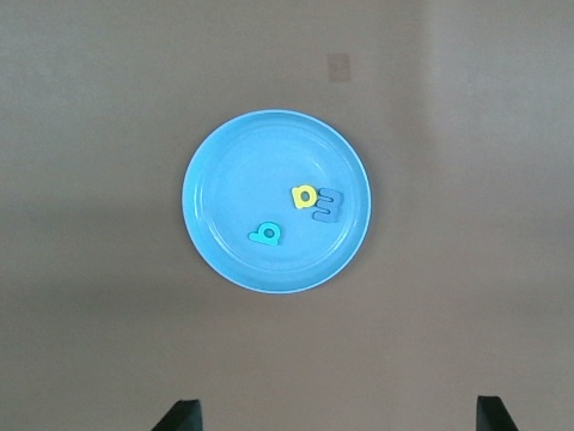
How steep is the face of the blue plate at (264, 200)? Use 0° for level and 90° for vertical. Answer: 0 deg
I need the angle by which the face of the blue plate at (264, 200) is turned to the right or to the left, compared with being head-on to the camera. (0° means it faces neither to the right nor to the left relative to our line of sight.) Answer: left by 7 deg
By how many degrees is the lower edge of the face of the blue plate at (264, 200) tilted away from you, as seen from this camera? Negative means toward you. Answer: 7
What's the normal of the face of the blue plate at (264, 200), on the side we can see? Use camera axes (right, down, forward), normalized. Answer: x=-0.07, y=0.16, z=-0.99
